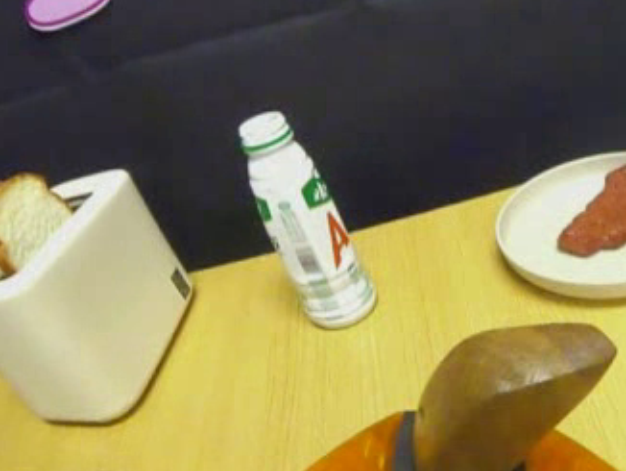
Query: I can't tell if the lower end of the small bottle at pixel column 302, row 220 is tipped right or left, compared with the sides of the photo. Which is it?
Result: Right
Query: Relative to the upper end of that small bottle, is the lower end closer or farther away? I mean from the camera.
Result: Farther away
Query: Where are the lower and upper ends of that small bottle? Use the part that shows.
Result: column 353, row 324 and column 256, row 115
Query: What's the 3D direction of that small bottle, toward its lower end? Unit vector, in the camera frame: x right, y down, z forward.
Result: (0.35, 0.86, 0.36)
